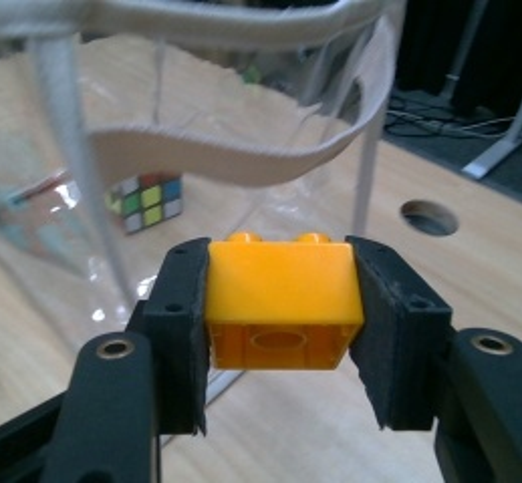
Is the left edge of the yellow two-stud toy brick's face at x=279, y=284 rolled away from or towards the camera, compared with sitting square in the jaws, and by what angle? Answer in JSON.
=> {"direction": "away", "degrees": 2}
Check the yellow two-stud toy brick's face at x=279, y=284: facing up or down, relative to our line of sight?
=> Up.
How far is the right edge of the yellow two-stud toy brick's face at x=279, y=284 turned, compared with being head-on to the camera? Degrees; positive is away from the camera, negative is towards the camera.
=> 3
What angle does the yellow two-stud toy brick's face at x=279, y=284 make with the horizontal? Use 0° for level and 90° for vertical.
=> 11°.
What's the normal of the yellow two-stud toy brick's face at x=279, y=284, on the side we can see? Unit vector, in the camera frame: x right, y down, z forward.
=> (0.01, -0.59, -0.81)
